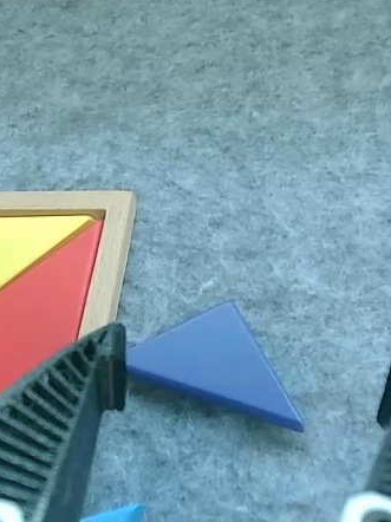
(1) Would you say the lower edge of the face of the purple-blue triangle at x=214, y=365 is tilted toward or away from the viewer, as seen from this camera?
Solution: Toward
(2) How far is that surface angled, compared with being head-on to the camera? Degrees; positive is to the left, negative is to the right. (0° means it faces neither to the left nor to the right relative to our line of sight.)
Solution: 7
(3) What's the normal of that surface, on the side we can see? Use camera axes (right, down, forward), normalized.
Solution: x=-0.15, y=-0.50, z=-0.85
